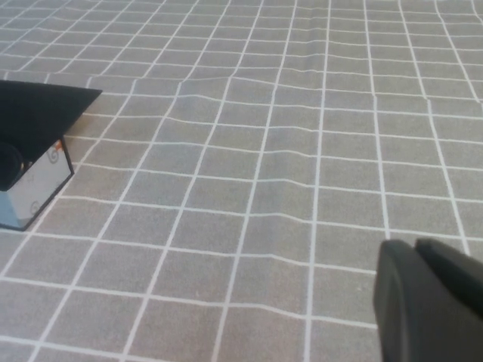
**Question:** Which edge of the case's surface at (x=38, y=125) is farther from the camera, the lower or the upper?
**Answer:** upper

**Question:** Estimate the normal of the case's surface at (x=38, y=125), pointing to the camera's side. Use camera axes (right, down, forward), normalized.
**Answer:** x=0.02, y=-0.73, z=-0.68

